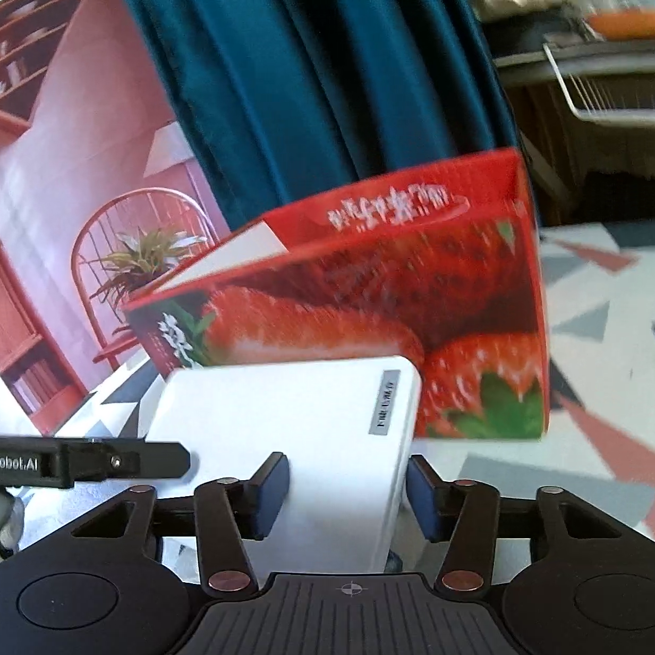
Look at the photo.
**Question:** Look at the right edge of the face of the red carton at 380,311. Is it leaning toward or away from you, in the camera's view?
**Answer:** toward

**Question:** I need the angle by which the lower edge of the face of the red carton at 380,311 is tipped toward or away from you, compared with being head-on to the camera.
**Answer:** 31° away

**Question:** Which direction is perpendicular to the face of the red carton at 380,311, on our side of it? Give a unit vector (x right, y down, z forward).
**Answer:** (-0.43, 0.52, -0.74)

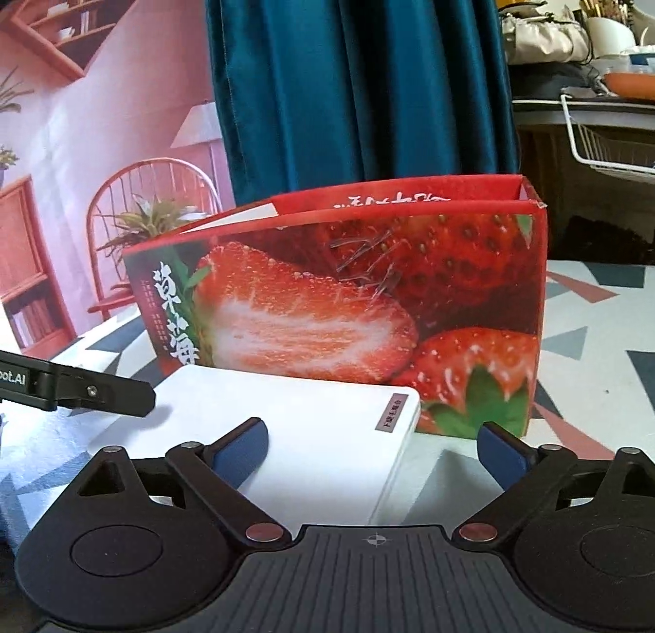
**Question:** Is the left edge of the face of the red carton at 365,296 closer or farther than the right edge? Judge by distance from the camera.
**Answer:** farther

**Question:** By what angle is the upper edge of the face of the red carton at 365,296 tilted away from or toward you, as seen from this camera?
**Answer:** 23° toward

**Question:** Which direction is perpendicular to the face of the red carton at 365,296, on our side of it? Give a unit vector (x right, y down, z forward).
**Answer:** (-0.46, 0.42, -0.78)

